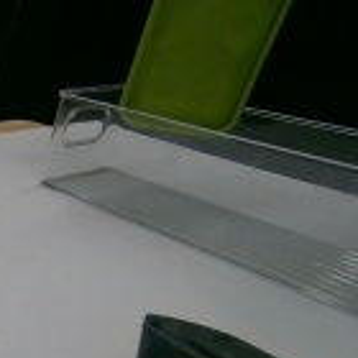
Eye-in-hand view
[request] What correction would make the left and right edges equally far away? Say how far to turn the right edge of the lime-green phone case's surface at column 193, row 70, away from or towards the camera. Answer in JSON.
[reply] {"turn": "away", "degrees": 18}
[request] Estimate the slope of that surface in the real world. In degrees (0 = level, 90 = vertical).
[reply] 86 degrees
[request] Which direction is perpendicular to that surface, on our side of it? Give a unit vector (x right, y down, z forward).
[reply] x=-0.32, y=0.08, z=-0.95
